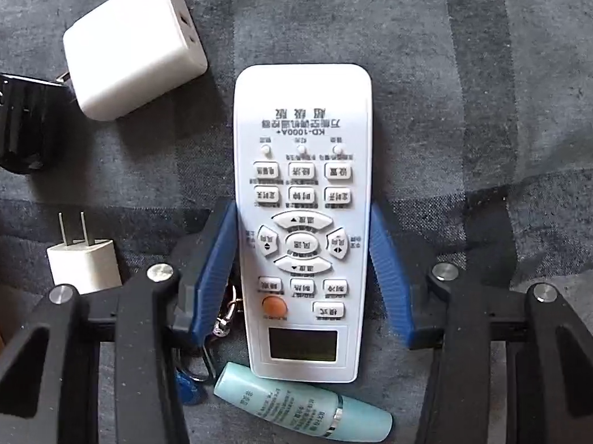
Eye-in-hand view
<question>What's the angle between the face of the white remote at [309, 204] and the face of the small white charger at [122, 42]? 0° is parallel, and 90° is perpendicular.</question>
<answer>4°</answer>
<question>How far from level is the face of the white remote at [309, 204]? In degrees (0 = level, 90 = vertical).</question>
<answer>4°</answer>
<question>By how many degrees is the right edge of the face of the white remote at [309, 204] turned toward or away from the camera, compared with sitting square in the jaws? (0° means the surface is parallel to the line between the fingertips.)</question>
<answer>toward by 4°</answer>
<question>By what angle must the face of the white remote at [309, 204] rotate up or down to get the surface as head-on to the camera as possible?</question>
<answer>turn it up by 15°</answer>
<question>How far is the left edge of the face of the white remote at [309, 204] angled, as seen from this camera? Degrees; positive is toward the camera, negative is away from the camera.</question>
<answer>-3</answer>
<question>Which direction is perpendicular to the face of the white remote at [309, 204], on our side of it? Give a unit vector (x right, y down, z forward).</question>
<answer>(-0.10, 0.31, -0.95)</answer>
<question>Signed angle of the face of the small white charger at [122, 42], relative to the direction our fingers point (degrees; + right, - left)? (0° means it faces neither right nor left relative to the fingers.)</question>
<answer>-2</answer>
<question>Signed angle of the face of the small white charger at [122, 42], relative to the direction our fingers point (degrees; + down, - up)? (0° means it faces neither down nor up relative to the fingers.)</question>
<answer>-17</answer>
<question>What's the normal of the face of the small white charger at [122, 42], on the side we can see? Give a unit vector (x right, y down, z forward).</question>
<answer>(-0.05, 0.27, -0.96)</answer>
